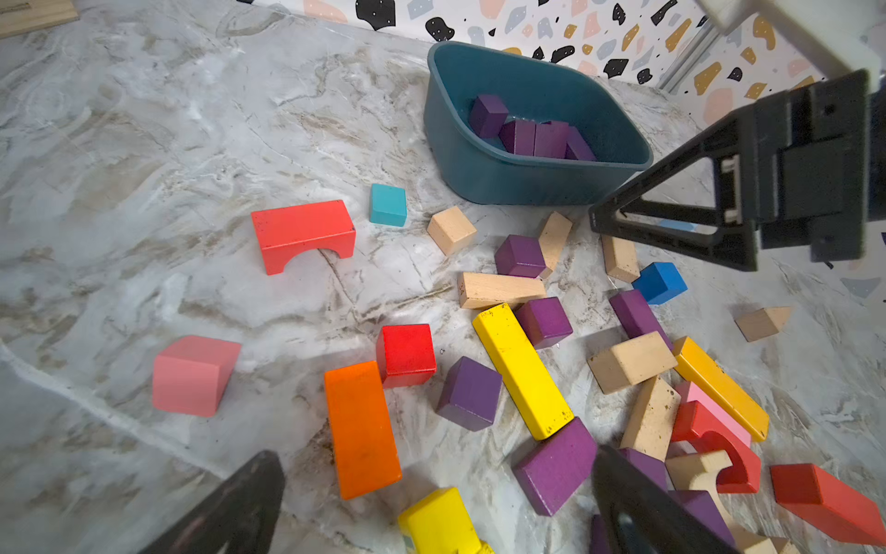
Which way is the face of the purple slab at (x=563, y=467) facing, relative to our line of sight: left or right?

right

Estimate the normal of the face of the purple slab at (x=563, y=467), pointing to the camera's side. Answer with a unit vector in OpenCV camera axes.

[0.28, -0.54, -0.80]

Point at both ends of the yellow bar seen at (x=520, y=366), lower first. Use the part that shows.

(x=556, y=432) and (x=489, y=307)

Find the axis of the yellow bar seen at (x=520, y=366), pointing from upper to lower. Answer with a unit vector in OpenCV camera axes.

[0.45, 0.84, -0.31]

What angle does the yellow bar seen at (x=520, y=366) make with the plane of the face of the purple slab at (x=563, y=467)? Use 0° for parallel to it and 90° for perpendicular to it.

5°

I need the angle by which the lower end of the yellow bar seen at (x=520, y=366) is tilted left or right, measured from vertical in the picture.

right by 28°

